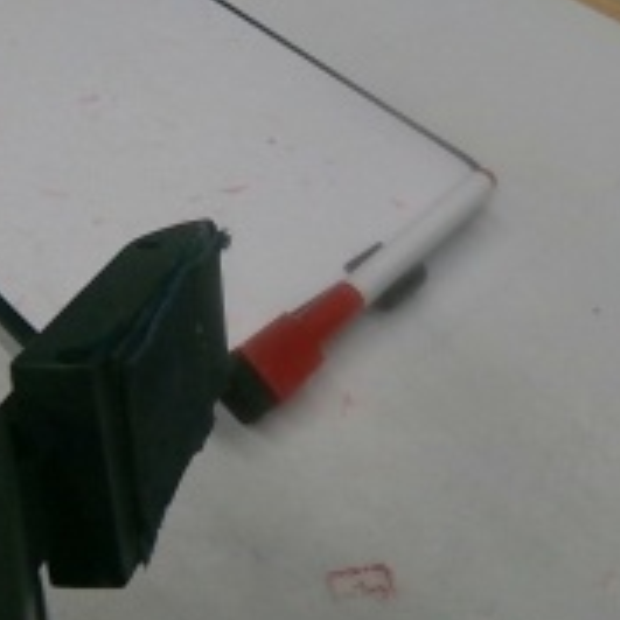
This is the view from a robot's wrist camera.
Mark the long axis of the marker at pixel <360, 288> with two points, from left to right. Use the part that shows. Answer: <224, 403> and <492, 176>
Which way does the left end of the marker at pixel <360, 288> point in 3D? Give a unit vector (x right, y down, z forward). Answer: [-0.57, 0.46, -0.68]
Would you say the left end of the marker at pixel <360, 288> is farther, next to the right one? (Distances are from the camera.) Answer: No.
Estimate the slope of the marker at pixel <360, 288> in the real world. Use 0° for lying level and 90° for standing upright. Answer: 5 degrees.
